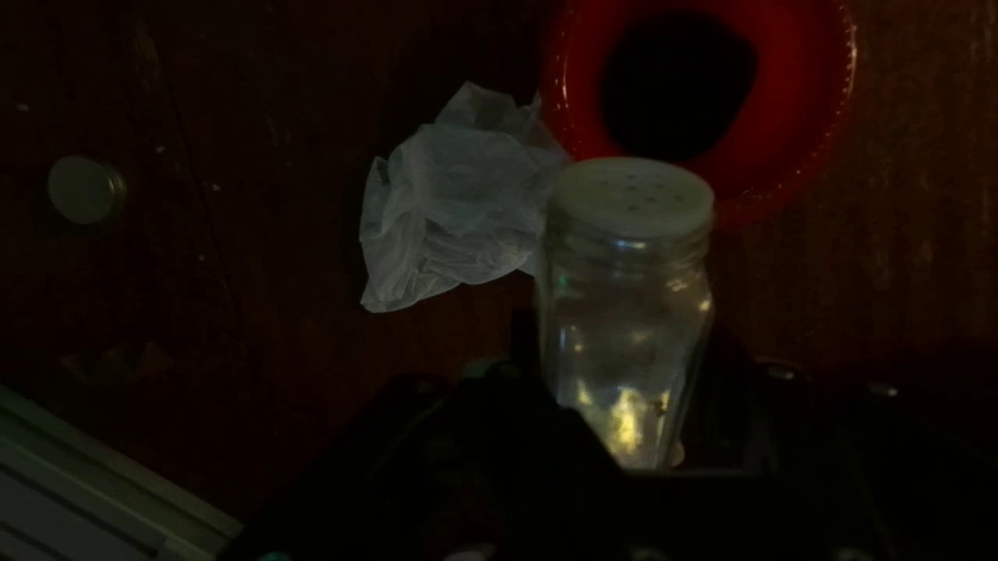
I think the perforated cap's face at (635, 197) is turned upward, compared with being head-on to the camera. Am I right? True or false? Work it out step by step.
Normal (right, down, forward): [-0.04, -0.79, -0.61]
Result: true
